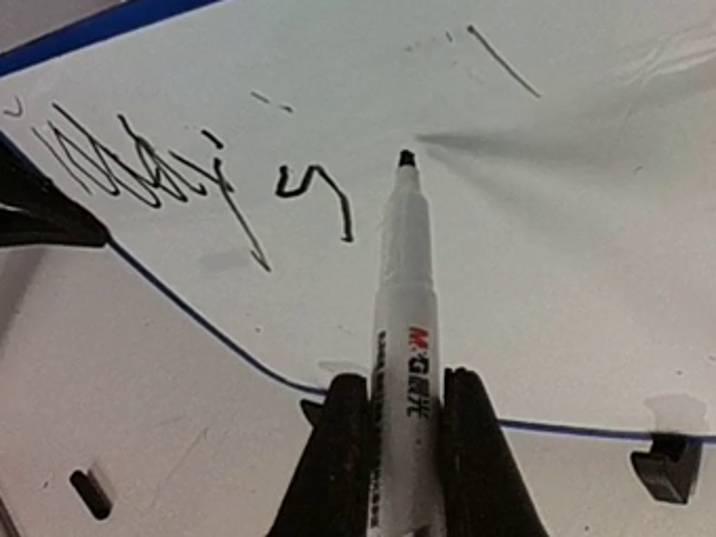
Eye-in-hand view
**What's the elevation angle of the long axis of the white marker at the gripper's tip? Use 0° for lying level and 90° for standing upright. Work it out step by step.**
Ends: upper (406,152); lower (407,536)
Axis, lower to upper (right, down, forward): (0.05, -0.67, 0.74)
Up: (-0.62, -0.31, -0.72)
Result: 21 degrees

